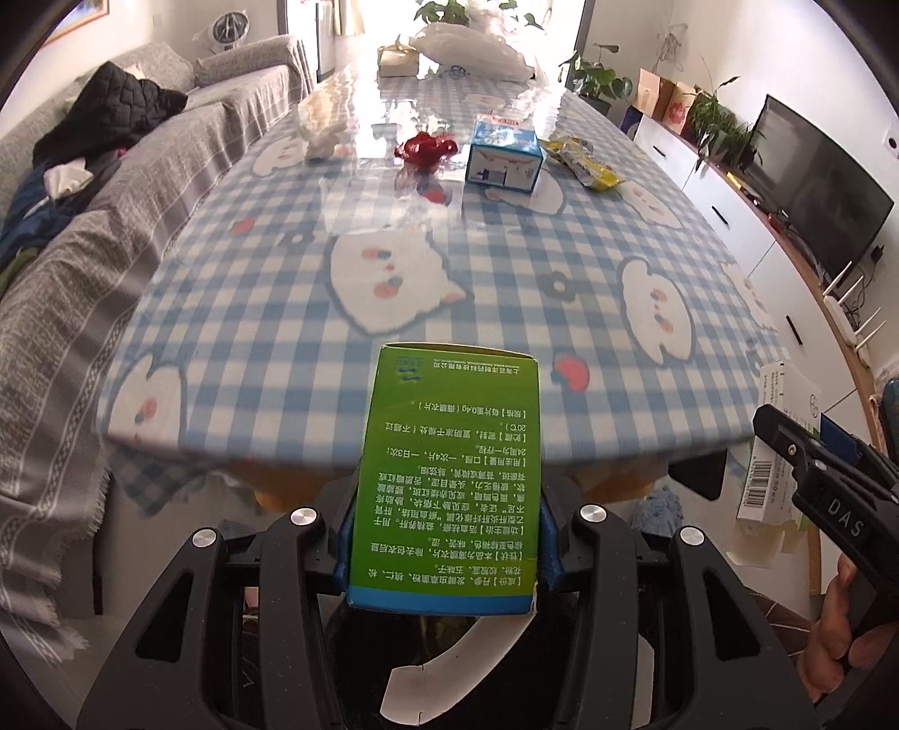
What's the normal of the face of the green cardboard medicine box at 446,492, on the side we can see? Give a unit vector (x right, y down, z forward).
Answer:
(0.08, -0.46, -0.89)
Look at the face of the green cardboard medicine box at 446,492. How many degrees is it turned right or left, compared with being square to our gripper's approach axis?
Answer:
right by 4 degrees
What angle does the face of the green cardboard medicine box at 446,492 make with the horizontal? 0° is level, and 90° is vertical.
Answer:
4 degrees
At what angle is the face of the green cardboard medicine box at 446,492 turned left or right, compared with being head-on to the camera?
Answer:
right by 4 degrees
